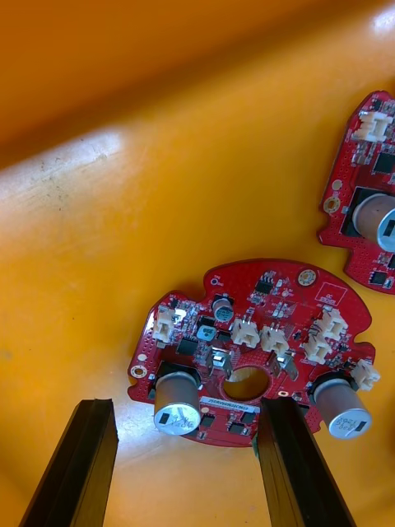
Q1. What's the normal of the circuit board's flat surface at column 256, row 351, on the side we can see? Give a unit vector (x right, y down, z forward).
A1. (0.06, 0.41, -0.91)

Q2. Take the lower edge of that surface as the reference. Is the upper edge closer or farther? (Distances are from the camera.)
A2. Closer

